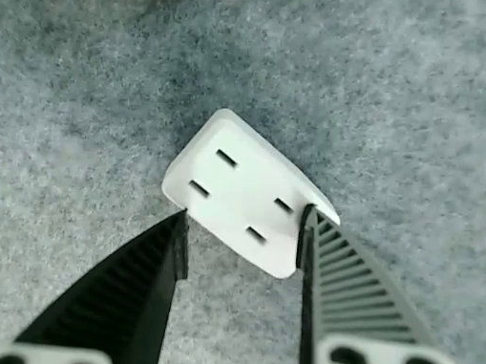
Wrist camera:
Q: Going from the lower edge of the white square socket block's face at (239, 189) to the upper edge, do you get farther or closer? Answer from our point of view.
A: closer
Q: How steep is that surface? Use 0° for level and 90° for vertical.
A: 2°
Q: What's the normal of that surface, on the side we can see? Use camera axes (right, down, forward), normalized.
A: x=-0.03, y=0.39, z=-0.92
